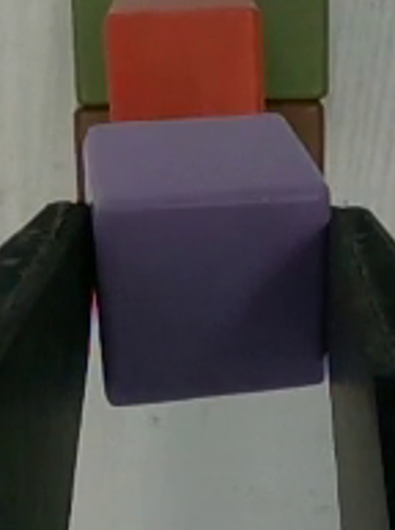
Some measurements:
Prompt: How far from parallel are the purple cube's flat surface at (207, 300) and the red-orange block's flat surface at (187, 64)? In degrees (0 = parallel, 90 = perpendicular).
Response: 10 deg

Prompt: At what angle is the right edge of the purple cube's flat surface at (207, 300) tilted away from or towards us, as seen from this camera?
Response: 5 deg away

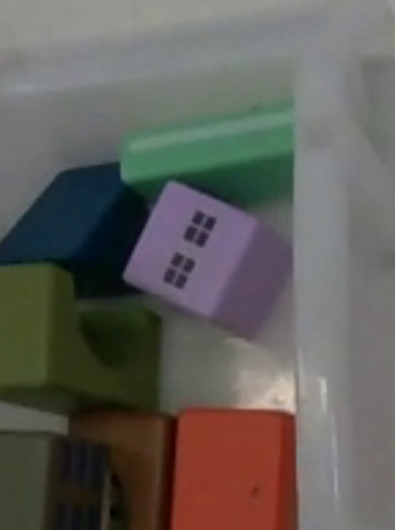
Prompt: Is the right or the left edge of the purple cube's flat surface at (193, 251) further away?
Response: left

